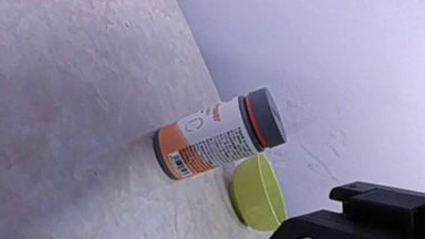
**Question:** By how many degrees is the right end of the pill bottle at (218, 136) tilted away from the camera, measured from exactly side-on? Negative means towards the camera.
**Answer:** -14

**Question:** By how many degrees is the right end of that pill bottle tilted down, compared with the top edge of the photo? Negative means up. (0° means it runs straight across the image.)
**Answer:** -23

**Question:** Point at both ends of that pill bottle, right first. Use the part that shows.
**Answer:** (278, 111) and (158, 162)

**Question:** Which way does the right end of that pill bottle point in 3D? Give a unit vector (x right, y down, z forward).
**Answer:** (0.89, -0.40, -0.23)

